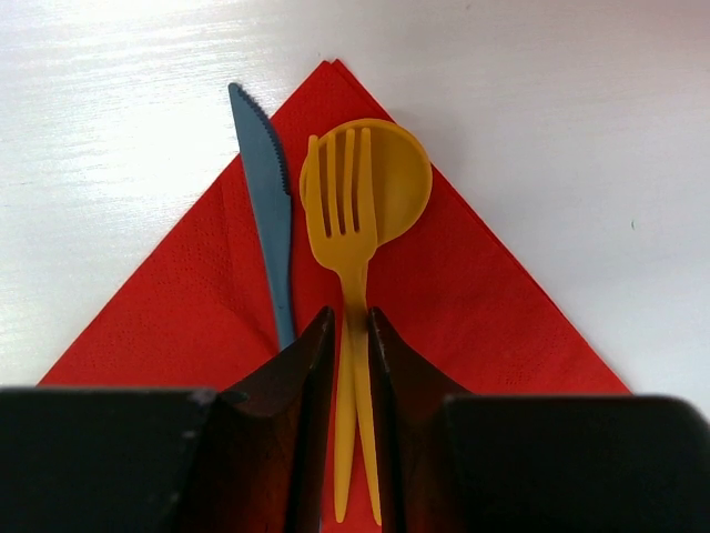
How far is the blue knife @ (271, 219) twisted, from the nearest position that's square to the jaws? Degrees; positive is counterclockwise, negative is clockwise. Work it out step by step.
Ends: upper (251, 81); lower (290, 347)
Axis, lower to upper (right, down, forward): (-0.09, -0.95, -0.30)
Fingers: (0.01, -0.77, 0.64)
Result: 7
